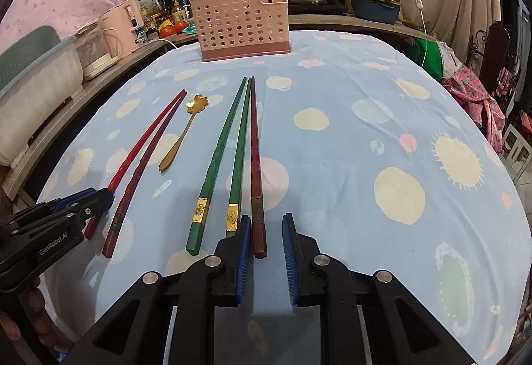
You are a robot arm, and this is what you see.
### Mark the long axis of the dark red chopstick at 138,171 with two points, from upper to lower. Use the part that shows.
186,91 and 106,257

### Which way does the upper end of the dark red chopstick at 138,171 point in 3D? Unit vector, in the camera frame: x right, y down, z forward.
x=0.02, y=-0.79, z=0.61

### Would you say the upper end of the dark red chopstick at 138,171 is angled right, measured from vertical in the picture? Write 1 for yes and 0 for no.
1

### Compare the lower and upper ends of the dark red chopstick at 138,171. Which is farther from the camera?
The upper end

